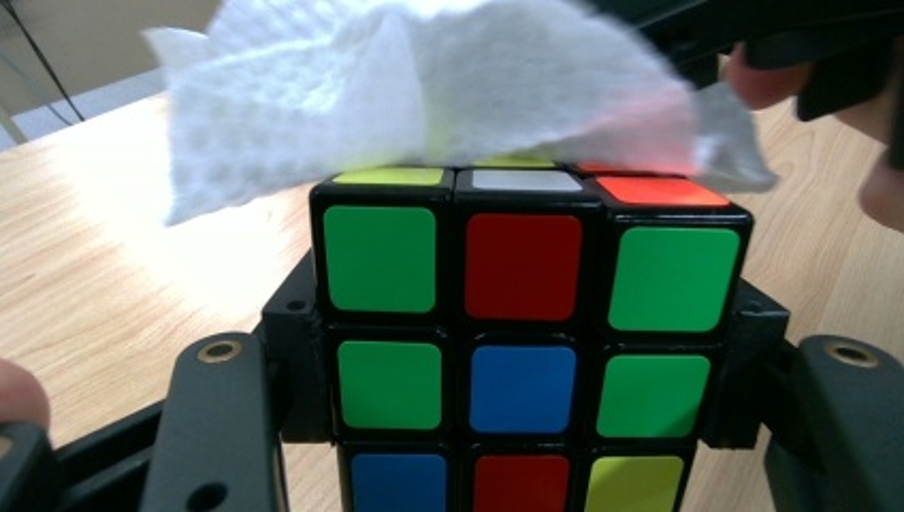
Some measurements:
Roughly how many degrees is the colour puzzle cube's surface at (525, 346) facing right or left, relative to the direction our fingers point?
Left by 3°.
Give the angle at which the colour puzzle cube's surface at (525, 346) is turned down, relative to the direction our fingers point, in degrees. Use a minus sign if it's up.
1
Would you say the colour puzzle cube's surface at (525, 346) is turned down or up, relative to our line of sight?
Down.
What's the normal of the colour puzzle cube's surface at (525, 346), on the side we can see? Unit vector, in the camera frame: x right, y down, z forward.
(-0.05, 0.31, -0.95)
